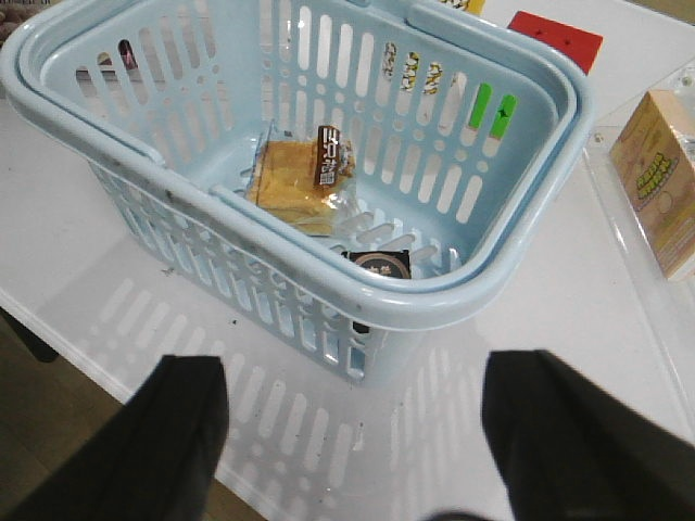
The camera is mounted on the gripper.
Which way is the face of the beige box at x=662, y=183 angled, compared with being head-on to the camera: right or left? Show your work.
Normal (right, down, forward): (-1.00, -0.02, -0.09)
Result: left
